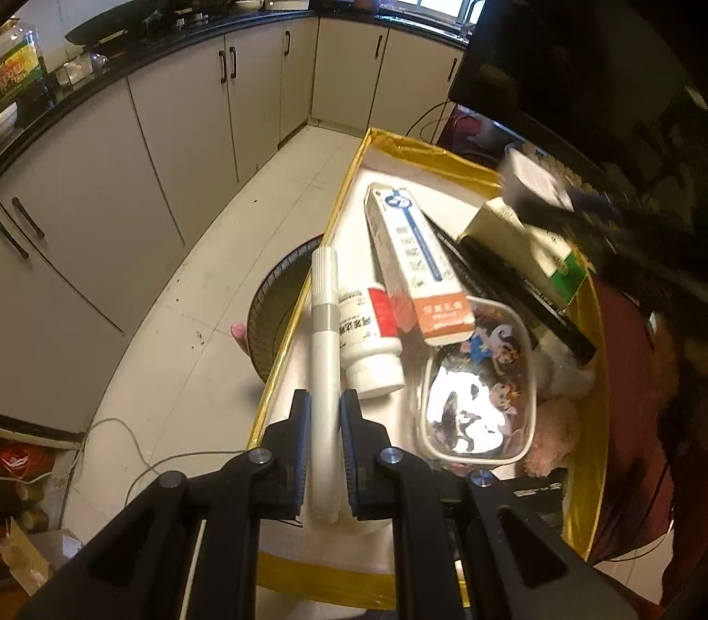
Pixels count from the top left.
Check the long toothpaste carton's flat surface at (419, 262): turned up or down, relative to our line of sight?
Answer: Up.
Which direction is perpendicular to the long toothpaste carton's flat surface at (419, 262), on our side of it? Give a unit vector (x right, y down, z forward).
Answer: x=-0.03, y=-0.60, z=-0.80
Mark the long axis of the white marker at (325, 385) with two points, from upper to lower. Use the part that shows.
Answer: (323, 245) and (328, 523)
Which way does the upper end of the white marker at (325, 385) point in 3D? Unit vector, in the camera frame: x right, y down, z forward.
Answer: x=-0.06, y=-0.90, z=0.43
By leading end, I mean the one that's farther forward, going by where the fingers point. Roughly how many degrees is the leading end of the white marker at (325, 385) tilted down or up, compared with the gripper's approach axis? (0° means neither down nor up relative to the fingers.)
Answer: Up by 51 deg.
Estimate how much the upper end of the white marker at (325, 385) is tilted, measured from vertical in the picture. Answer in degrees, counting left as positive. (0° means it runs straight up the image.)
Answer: 1
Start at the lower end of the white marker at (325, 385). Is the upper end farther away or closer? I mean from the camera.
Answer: Farther away.
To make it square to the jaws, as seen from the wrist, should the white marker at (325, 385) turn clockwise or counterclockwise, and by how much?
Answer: Turn it clockwise by 1 deg.
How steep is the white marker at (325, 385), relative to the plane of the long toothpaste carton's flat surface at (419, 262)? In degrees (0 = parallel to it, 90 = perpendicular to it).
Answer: 11 deg.
